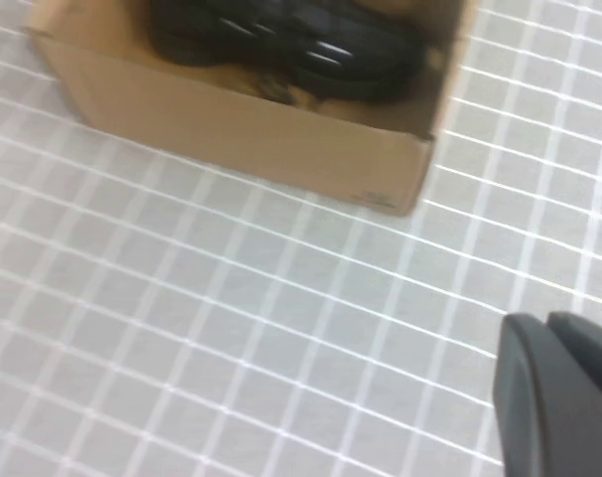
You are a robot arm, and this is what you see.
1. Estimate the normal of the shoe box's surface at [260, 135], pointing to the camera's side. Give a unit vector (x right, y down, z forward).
[-0.31, 0.89, -0.34]
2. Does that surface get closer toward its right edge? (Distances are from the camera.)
Yes.
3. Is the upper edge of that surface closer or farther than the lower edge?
Closer.
